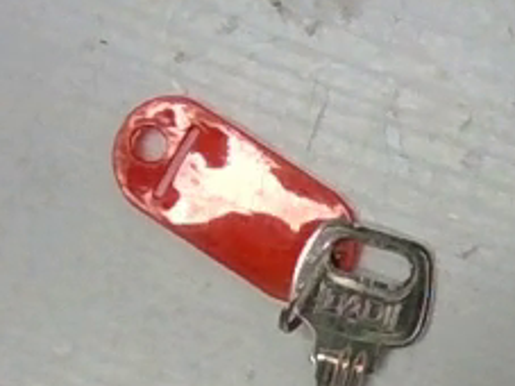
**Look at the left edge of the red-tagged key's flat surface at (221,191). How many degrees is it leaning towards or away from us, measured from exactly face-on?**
Away by 19°.

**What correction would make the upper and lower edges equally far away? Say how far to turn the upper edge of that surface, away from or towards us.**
Turn it towards us by 5°.

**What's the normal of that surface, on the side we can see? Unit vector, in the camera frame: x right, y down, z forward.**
x=-0.29, y=-0.08, z=-0.95

